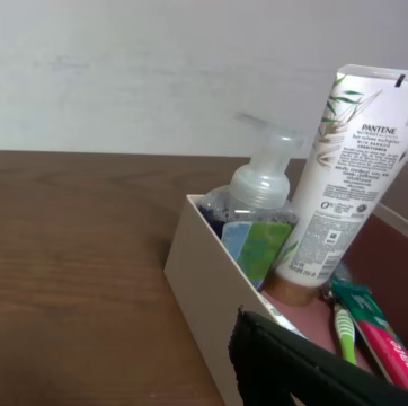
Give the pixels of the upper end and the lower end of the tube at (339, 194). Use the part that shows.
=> (393, 67) and (293, 305)
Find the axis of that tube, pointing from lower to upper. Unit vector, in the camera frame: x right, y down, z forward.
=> x=0.21, y=-0.91, z=-0.37
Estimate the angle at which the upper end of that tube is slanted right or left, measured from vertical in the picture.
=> 23 degrees right
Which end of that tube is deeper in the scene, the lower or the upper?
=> lower
